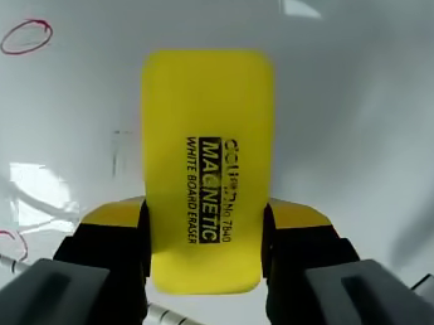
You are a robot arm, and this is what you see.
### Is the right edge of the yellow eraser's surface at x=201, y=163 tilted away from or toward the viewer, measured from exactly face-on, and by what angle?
away by 3 degrees

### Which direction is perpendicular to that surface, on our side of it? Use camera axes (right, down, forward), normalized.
(0.11, 0.09, -0.99)

